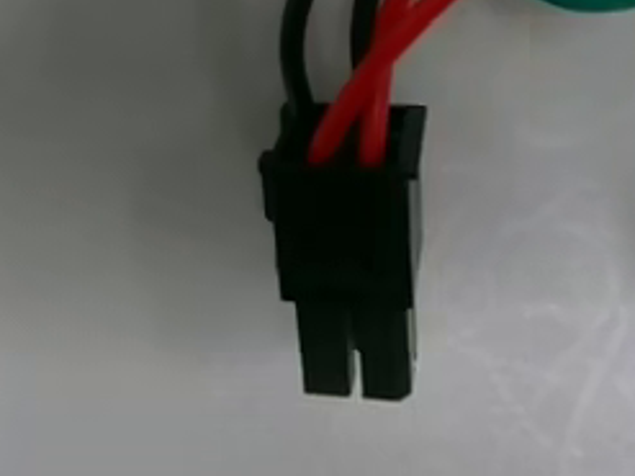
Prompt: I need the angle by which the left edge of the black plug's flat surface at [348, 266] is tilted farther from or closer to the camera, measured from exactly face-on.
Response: Farther from the camera by 6°

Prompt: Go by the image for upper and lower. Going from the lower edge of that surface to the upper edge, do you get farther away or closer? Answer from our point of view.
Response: Closer

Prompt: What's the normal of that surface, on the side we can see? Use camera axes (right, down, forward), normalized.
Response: x=-0.10, y=0.62, z=-0.78

